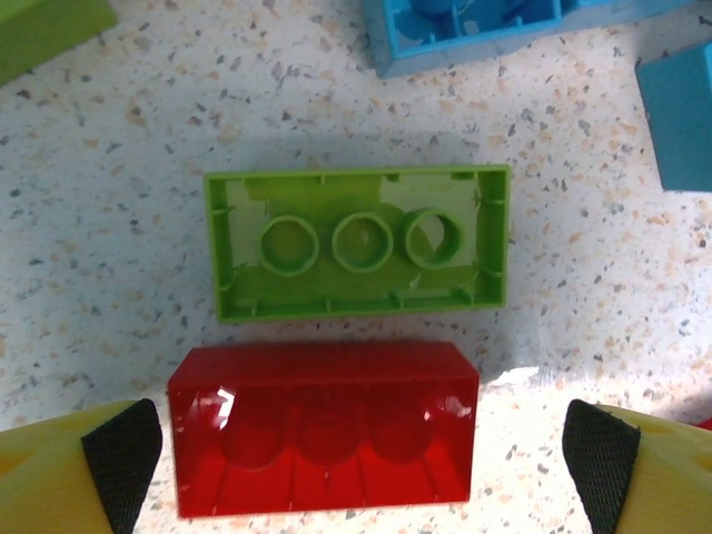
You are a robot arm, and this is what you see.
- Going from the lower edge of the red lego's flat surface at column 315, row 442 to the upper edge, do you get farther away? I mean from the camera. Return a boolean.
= false
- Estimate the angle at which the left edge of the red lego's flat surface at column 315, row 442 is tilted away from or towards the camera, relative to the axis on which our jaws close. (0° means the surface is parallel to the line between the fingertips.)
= 6° towards
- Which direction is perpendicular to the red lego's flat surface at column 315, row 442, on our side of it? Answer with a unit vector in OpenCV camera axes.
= [0.09, 0.17, -0.98]
